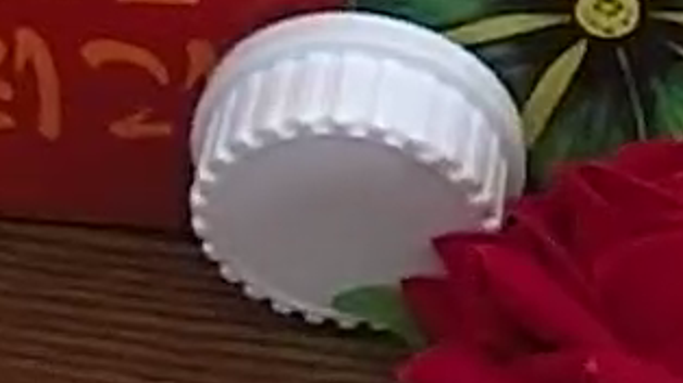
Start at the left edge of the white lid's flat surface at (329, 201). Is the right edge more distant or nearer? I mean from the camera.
Nearer.
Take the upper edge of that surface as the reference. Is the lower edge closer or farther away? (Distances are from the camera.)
Farther away.
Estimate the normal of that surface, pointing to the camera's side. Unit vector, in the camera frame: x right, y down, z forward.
[-0.25, 0.59, -0.77]
